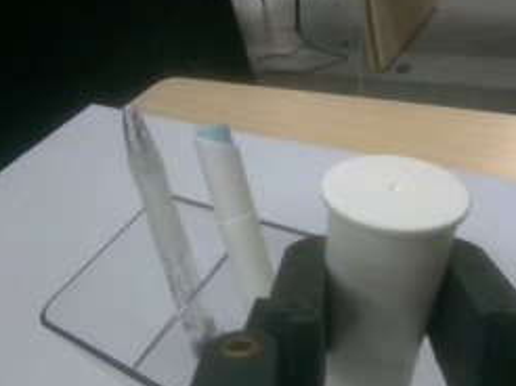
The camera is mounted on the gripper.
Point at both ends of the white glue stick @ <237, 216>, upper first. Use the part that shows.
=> <210, 125> and <263, 304>
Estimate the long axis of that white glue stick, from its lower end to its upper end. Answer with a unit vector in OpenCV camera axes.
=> (-0.25, -0.95, -0.16)
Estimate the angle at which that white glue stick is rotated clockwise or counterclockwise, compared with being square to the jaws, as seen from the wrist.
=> Counterclockwise by 13°.
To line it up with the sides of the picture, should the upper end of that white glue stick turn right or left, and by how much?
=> Turn it right by 16°.
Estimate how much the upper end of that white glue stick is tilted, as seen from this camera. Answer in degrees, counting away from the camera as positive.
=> -12
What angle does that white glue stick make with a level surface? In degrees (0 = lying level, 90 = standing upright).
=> 61°.
